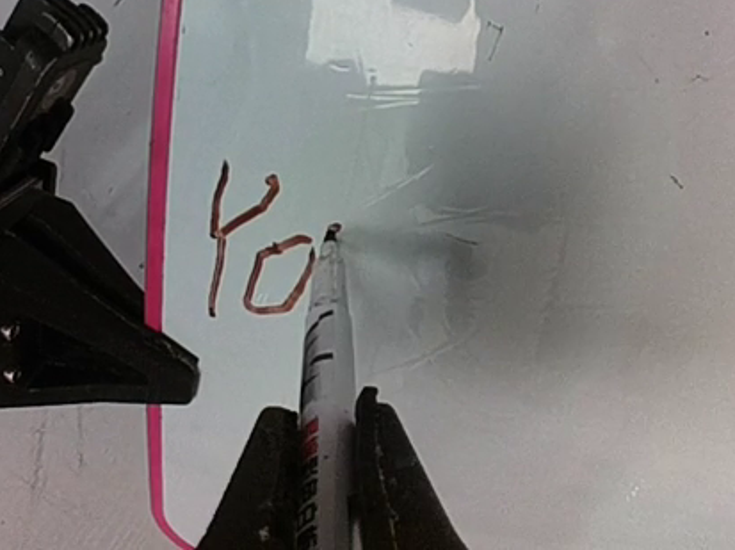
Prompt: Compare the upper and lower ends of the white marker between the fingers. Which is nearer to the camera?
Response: The lower end

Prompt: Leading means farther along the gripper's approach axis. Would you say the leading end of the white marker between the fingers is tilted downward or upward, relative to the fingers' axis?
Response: Downward

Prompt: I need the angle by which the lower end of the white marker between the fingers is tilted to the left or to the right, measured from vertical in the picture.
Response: 1 degree to the left

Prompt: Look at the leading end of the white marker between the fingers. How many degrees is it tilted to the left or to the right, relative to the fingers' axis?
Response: 1 degree to the right

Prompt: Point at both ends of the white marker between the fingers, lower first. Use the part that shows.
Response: (324, 549) and (330, 225)

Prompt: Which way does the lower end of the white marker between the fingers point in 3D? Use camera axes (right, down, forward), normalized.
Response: (0.05, 0.43, -0.90)

